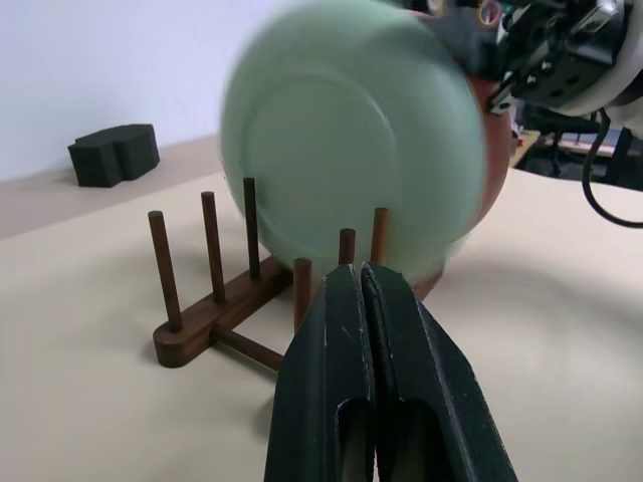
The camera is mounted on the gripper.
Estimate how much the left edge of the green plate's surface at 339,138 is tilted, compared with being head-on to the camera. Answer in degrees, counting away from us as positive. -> 29
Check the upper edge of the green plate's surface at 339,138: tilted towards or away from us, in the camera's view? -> towards
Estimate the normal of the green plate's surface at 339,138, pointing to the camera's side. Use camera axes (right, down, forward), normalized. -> (-0.51, 0.38, -0.77)
